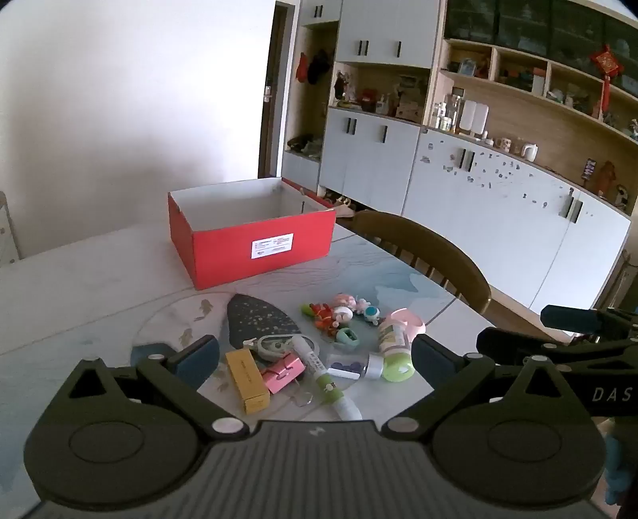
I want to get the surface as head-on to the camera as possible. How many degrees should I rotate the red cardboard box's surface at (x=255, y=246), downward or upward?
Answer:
turn it upward by 35°
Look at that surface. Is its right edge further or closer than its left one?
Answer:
further
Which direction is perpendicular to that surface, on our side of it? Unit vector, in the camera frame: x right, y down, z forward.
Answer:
x=0.58, y=0.54, z=-0.61
